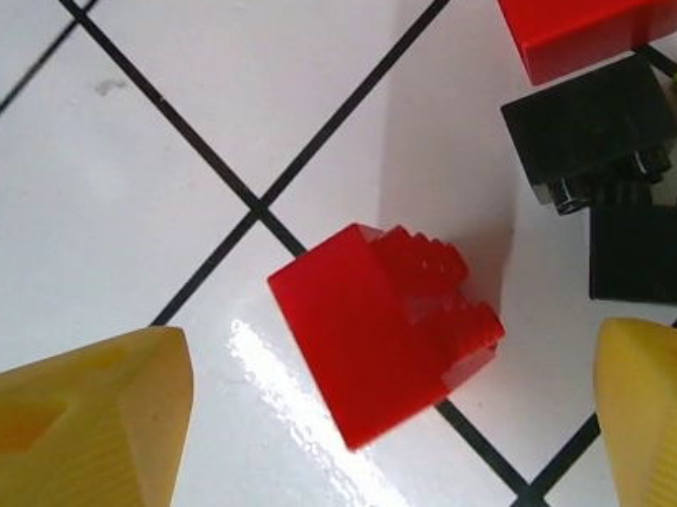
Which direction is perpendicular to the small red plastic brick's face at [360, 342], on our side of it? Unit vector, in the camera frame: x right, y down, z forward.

x=-0.33, y=-0.05, z=-0.94

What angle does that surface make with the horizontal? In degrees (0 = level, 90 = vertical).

1 degree

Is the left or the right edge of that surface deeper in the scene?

Left

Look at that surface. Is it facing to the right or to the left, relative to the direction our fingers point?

Left

